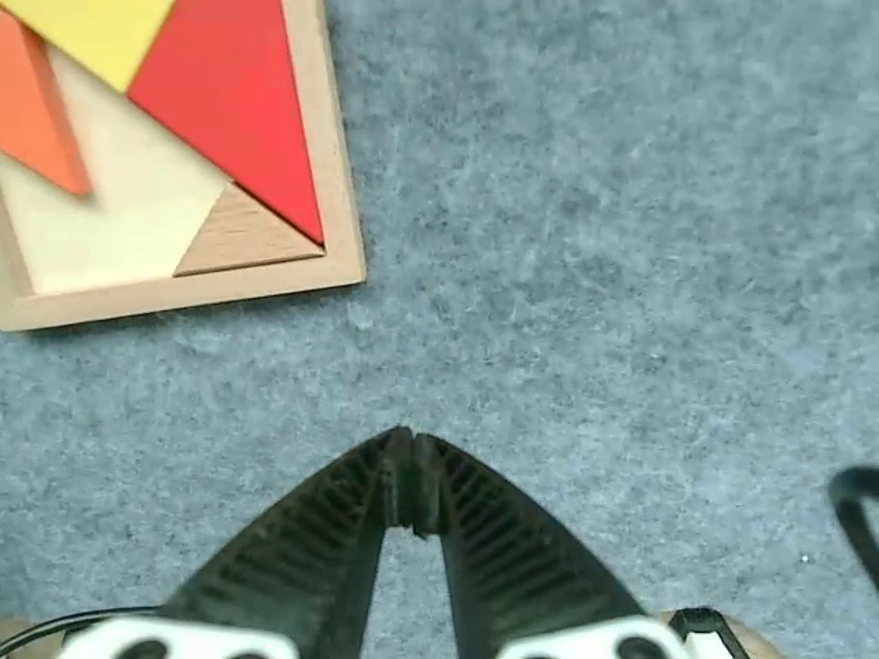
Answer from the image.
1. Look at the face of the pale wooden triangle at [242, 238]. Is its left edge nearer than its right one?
Nope.
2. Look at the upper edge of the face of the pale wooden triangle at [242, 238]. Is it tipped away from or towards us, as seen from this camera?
Towards.
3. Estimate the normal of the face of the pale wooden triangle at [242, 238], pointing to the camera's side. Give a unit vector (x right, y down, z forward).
[-0.12, 0.27, -0.96]
